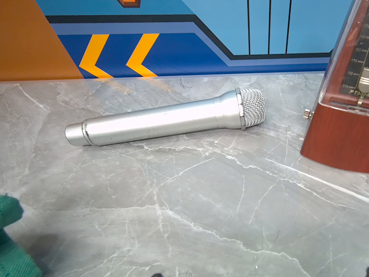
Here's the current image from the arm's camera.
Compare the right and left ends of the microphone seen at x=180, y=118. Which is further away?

left

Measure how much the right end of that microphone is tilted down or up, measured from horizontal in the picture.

10 deg up

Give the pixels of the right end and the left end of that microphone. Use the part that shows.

x=264, y=104 and x=66, y=138

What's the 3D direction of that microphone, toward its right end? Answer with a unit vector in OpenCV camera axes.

(0.95, -0.19, -0.26)

